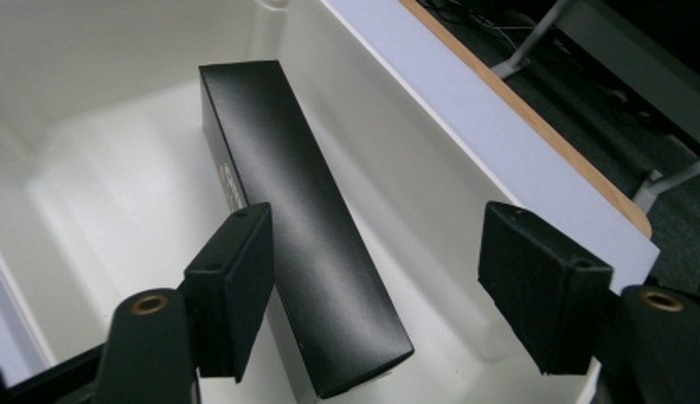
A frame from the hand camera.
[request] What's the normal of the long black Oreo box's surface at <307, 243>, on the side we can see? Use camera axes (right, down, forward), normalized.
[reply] x=0.27, y=-0.47, z=-0.84
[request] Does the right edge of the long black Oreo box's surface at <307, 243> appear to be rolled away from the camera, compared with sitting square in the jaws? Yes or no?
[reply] yes
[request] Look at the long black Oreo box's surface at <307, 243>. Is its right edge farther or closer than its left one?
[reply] farther
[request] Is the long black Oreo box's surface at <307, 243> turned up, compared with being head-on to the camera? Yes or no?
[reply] yes
